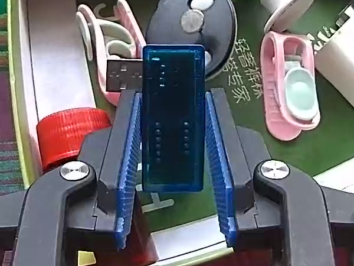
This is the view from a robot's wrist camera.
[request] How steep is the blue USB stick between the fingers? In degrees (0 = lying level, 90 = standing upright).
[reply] 25°
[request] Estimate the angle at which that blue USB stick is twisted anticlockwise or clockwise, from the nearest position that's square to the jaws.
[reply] 0°
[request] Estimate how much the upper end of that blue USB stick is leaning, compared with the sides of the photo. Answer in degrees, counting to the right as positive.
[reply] 0
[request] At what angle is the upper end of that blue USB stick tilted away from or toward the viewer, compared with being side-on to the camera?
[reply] toward by 5°
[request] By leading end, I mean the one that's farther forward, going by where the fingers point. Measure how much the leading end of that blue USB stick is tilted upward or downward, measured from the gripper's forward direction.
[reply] up by 61°
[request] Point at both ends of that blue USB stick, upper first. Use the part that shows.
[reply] <173, 45> and <174, 193>
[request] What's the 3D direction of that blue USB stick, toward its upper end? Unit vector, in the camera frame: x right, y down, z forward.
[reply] [0.00, -0.99, -0.11]
